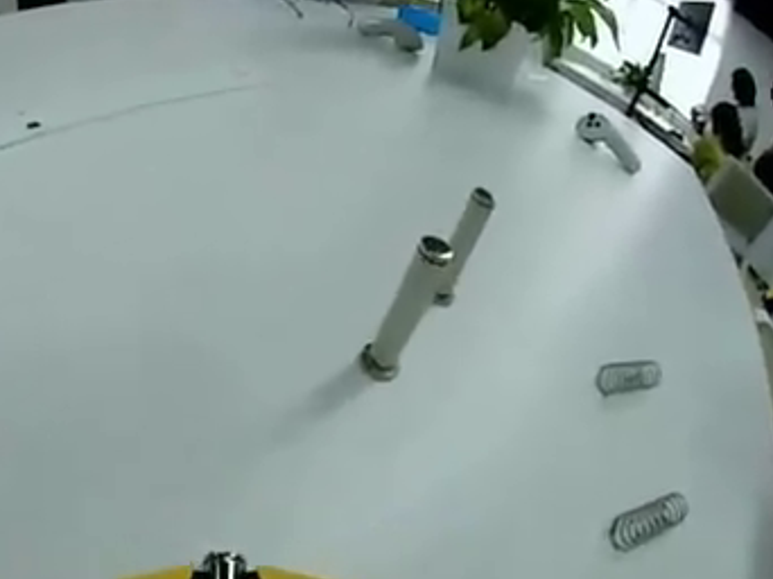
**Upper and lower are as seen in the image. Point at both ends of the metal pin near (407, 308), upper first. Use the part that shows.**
(442, 240) and (370, 375)

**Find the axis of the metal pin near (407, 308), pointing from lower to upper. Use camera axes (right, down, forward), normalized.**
[0.35, -0.72, -0.60]

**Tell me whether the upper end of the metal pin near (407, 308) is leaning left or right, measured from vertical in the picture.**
Right.

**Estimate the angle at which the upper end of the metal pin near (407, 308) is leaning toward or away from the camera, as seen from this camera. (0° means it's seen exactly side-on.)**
39 deg toward the camera.

